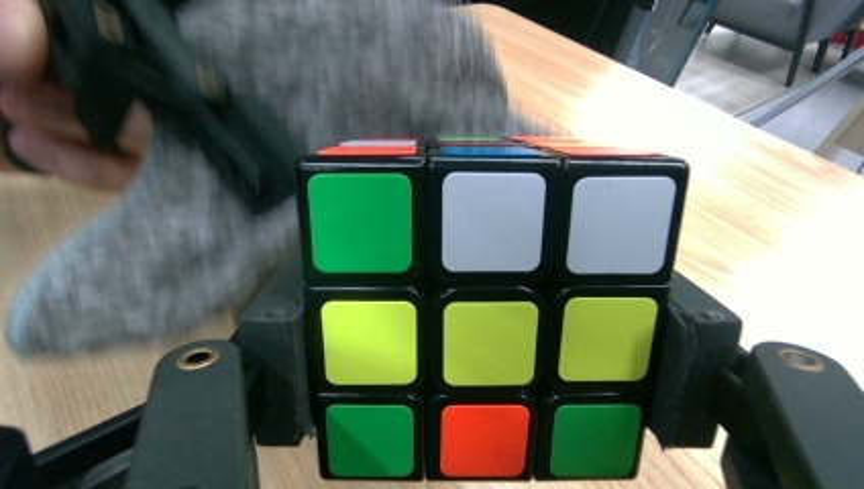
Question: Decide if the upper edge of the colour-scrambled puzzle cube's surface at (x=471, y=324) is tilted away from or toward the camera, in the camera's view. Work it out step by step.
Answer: Normal (right, down, forward): (0.02, 0.26, -0.97)
Result: Toward the camera.

